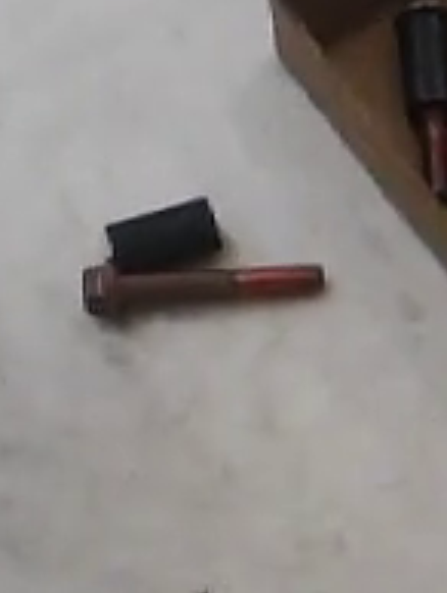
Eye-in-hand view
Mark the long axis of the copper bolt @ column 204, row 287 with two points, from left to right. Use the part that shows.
column 83, row 295 and column 323, row 279
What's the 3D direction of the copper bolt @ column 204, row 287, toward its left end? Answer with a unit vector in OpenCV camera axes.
x=-1.00, y=0.08, z=0.00
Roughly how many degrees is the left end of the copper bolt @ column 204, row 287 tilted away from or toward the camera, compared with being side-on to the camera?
1 deg away
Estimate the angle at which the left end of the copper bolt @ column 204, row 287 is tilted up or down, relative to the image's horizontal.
4 deg down
